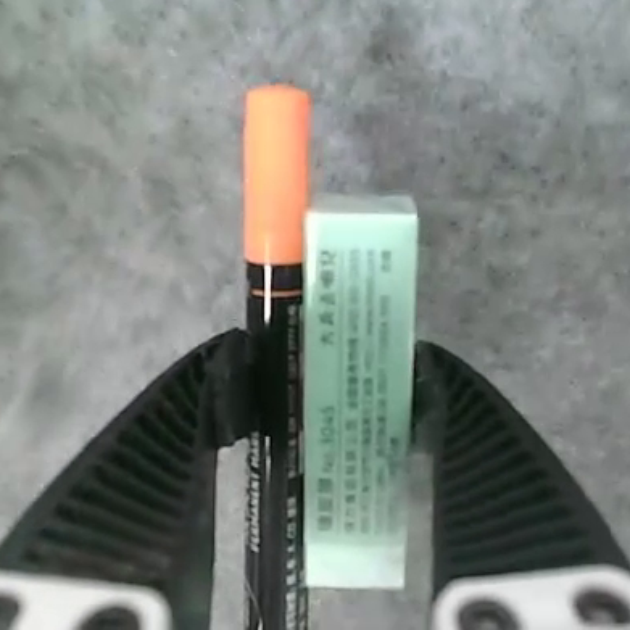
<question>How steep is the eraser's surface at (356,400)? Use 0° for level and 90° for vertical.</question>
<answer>5°</answer>
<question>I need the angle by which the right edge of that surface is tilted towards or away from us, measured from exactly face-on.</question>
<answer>Towards us by 2°</answer>
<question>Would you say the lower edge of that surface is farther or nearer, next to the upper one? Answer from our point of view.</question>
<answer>Farther</answer>
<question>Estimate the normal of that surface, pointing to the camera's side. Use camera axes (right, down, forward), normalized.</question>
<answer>[-0.09, 0.32, -0.94]</answer>
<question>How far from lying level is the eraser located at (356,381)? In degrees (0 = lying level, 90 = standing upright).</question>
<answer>3°</answer>
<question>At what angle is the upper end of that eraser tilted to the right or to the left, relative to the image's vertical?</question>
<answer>0°</answer>
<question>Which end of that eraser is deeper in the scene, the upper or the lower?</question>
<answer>The lower end</answer>
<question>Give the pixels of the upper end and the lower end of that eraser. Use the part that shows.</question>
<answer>(356,195) and (356,588)</answer>
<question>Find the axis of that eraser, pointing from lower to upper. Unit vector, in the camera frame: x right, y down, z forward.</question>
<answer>[-0.02, -0.95, -0.32]</answer>
